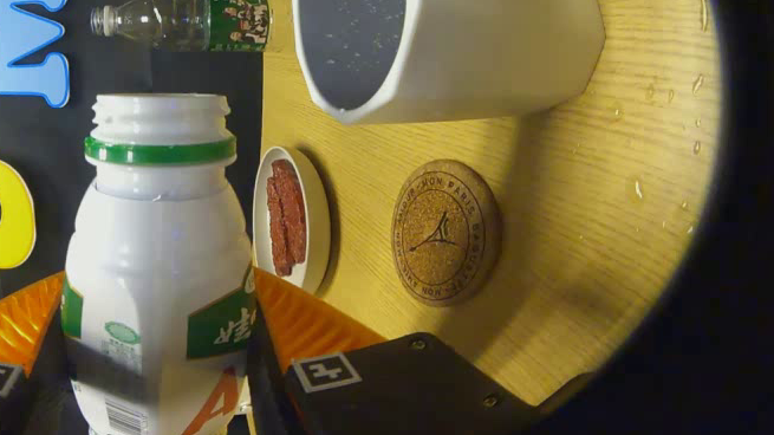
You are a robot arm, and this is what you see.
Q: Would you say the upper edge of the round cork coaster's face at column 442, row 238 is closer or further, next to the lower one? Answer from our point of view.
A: Closer.
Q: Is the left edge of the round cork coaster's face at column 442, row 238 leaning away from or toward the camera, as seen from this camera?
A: Away from the camera.
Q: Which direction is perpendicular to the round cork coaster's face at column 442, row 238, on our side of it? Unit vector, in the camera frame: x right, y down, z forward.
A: (-0.83, 0.08, -0.55)
